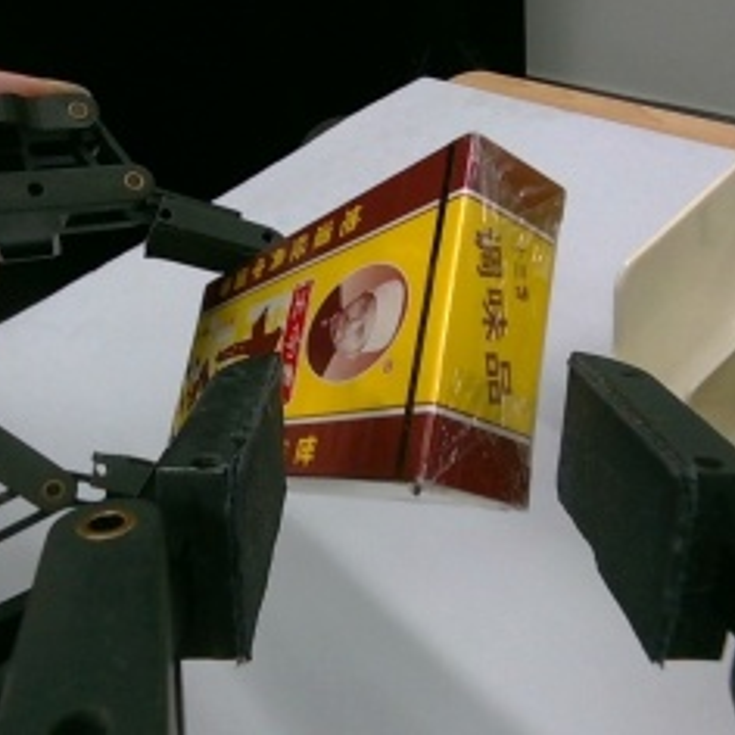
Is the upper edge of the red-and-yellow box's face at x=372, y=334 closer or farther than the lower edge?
Farther

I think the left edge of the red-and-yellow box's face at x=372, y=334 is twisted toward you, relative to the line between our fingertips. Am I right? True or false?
False

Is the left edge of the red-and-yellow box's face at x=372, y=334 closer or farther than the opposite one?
Farther

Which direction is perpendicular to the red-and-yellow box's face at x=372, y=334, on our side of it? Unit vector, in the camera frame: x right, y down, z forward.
x=-0.80, y=-0.29, z=-0.53

